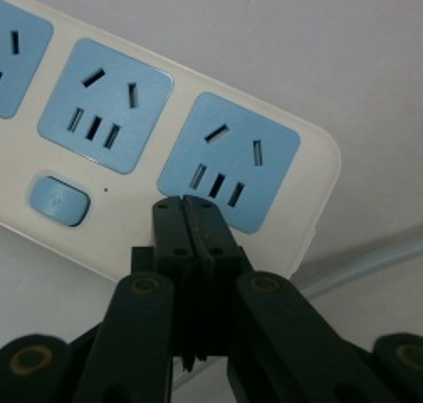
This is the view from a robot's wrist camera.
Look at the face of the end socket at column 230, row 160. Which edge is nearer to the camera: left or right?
Left.
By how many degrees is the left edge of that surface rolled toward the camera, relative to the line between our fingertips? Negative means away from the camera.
-3
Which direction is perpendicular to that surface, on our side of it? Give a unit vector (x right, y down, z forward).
(0.11, 0.00, -0.99)
